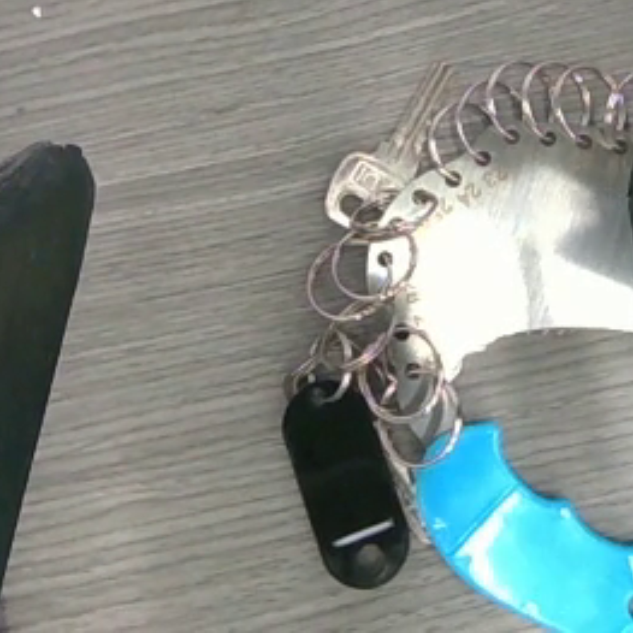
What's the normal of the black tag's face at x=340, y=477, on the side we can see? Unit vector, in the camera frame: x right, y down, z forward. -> [-0.05, -0.11, -0.99]
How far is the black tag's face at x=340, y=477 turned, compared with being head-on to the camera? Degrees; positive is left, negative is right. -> 1
